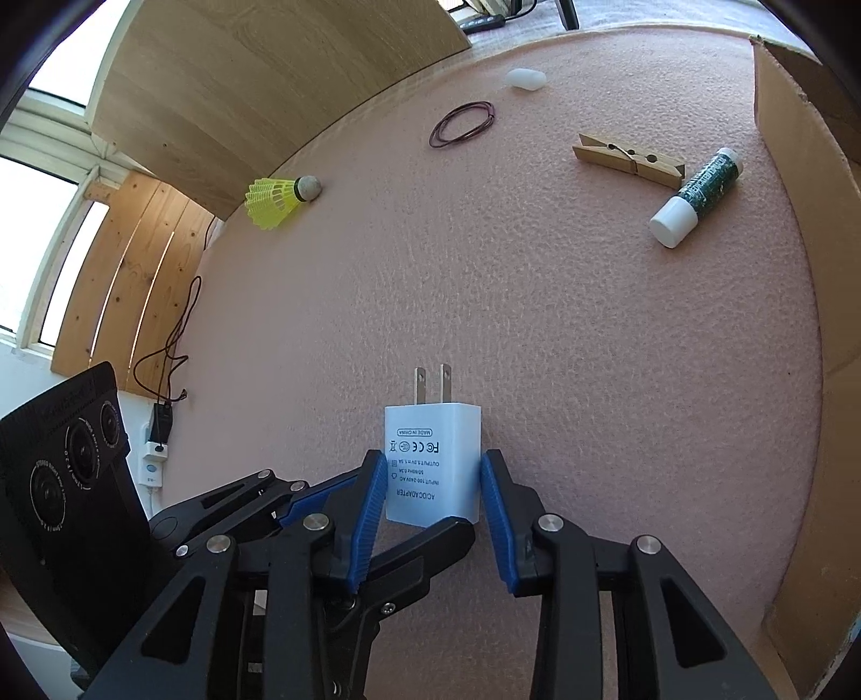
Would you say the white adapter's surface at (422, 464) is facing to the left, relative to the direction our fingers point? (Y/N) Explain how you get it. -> Normal (right, down, forward): (-0.50, -0.14, -0.85)
Fingers: (0.00, -0.19, 0.98)
Result: Y
